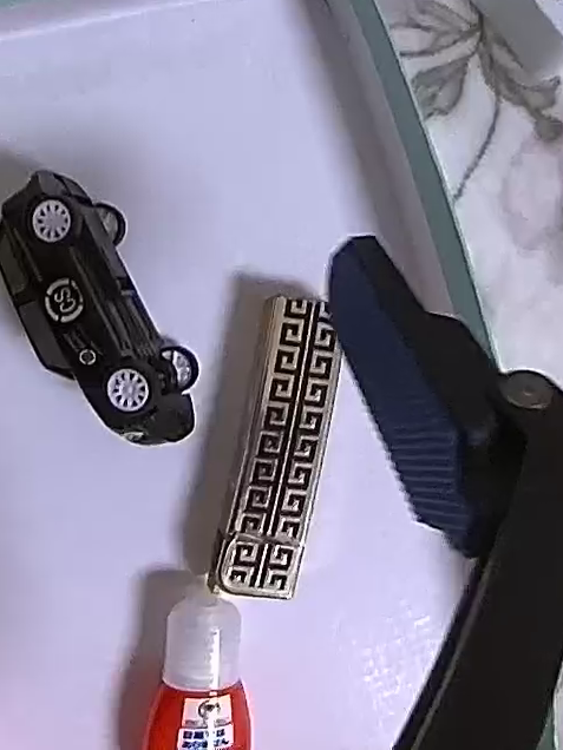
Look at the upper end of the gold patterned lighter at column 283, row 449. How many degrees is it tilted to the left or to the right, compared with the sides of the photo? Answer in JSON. {"direction": "right", "degrees": 13}
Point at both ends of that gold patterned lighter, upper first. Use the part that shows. column 312, row 295 and column 245, row 600
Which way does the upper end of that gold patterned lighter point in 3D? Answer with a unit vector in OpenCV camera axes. x=0.17, y=-0.98, z=0.06
